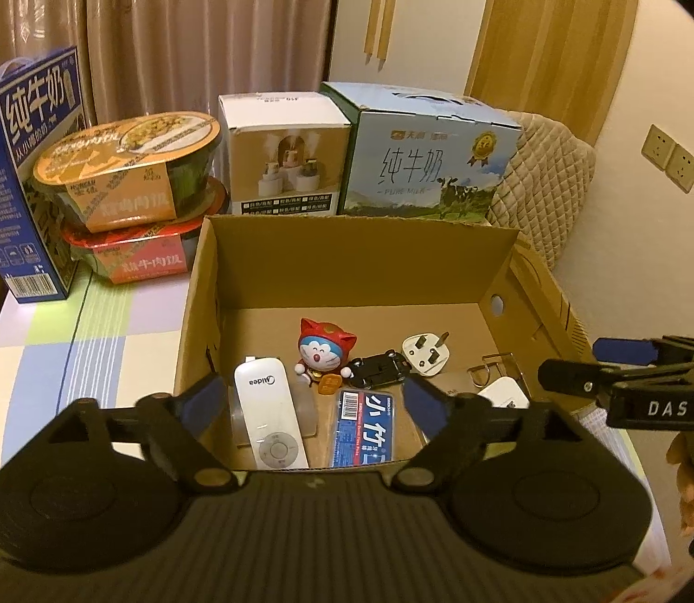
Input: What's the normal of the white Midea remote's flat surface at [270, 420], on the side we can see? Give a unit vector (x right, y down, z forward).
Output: [0.26, -0.17, -0.95]
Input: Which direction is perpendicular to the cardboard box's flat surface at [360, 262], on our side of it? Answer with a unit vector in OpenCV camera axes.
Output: [0.15, 0.77, -0.62]
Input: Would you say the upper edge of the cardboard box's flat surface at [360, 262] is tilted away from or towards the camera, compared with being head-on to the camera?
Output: Towards
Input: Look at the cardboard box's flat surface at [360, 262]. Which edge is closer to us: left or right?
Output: Left
